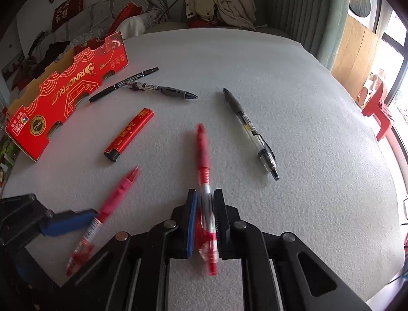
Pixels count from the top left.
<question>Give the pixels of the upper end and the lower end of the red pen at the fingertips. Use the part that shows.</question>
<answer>(201, 123) and (208, 275)</answer>
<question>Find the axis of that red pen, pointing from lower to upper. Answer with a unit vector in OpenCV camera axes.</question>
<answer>(-0.04, -0.81, 0.59)</answer>
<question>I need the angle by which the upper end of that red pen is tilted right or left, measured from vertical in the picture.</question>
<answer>3° left</answer>
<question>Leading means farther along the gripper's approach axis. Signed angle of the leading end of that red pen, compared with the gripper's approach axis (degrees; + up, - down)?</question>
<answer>39</answer>
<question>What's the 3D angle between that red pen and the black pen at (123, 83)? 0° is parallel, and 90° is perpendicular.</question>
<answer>55°</answer>
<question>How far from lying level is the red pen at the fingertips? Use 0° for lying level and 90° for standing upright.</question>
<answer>3°</answer>
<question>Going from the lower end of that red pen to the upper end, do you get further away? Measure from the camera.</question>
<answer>Yes</answer>
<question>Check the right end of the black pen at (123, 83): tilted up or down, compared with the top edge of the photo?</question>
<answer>Up</answer>
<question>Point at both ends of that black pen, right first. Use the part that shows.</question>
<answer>(158, 68) and (89, 101)</answer>
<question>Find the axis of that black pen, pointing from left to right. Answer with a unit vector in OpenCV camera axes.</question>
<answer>(0.79, -0.51, 0.34)</answer>
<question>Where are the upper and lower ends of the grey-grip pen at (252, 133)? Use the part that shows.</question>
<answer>(223, 88) and (278, 179)</answer>
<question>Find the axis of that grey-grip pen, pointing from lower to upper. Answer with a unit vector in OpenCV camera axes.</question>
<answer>(-0.28, -0.81, 0.52)</answer>
